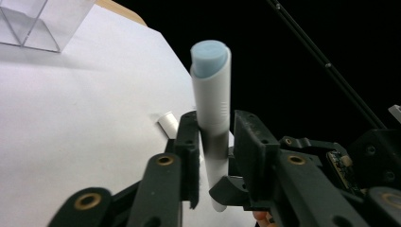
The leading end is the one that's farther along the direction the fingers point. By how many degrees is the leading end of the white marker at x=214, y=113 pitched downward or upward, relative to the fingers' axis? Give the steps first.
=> Ends: lower x=218, y=187; upper x=209, y=39
Axis, upper to lower (right, down, forward): (0.09, 0.79, 0.61)
Fingers: (0.00, -0.32, 0.95)
Result: 71° down
